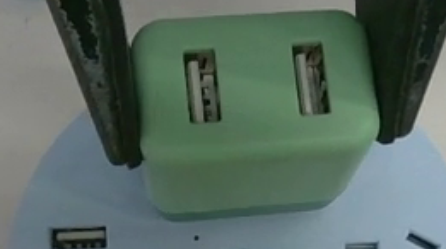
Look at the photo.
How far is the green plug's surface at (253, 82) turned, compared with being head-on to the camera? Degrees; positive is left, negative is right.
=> -4
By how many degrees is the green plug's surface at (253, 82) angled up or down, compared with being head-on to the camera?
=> up by 25°
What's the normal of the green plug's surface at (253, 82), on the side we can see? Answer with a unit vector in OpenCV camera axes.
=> (0.02, -0.38, -0.93)
